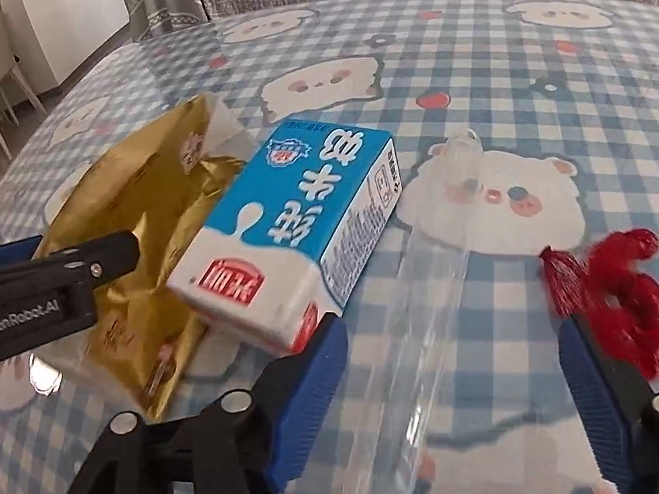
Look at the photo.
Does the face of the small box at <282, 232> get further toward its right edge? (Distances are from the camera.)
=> No.
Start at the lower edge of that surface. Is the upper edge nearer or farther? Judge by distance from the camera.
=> Farther.
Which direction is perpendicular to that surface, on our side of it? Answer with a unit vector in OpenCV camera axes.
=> [-0.26, -0.58, -0.77]
